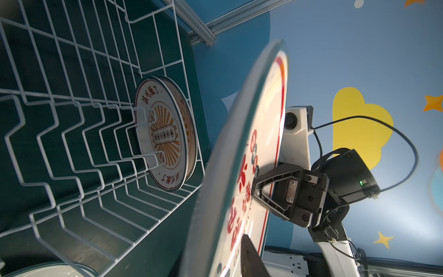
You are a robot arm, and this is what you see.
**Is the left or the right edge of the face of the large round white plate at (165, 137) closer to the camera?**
right

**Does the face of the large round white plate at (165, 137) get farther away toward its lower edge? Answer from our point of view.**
yes

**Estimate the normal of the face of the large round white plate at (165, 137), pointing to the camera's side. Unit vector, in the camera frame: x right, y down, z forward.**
(-0.66, 0.18, -0.73)

